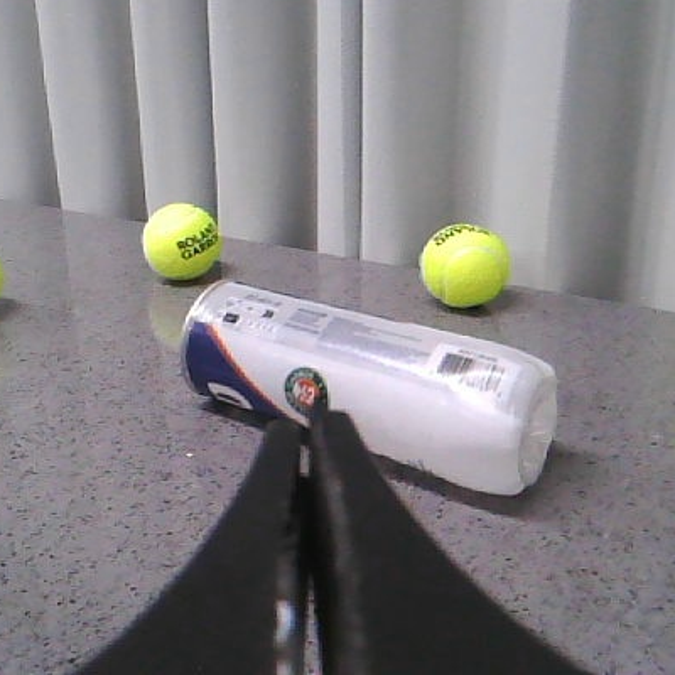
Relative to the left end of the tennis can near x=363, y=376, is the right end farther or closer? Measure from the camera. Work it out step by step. Ends: right x=551, y=438; left x=186, y=318
Axis, left to right (right, down, forward): [0.85, 0.26, -0.45]
Result: Closer
